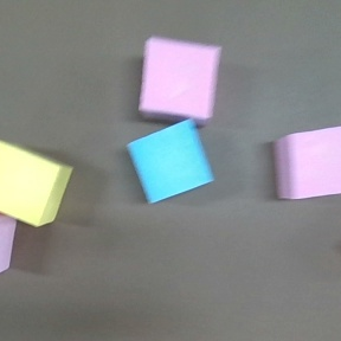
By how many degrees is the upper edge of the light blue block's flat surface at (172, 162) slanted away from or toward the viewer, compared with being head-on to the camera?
Away from the viewer by 3 deg.

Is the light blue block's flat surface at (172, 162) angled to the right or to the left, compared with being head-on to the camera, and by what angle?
To the left by 2 deg.

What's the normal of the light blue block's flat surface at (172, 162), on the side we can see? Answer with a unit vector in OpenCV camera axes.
x=-0.03, y=-0.04, z=-1.00

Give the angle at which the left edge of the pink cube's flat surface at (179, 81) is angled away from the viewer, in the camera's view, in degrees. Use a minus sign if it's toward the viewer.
2

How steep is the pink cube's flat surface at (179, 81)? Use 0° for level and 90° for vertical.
2 deg.

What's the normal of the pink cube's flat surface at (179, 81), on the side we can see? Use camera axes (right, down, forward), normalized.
x=-0.05, y=-0.02, z=-1.00

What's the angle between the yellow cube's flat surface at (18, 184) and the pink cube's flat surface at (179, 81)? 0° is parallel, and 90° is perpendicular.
3 deg.

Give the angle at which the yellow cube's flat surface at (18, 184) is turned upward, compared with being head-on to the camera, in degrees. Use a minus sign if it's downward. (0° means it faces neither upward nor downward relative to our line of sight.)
-3

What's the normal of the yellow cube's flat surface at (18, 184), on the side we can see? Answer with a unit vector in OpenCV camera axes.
x=-0.01, y=0.01, z=-1.00

